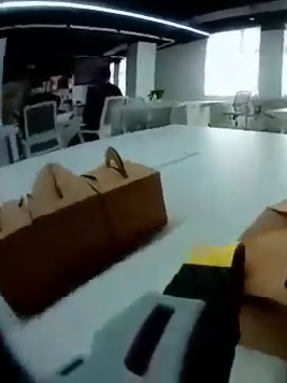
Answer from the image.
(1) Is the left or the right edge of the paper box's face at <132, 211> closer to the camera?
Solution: left
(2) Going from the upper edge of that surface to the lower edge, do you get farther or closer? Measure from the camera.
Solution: farther
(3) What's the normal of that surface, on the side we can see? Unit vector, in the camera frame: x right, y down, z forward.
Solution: (0.54, 0.25, -0.80)
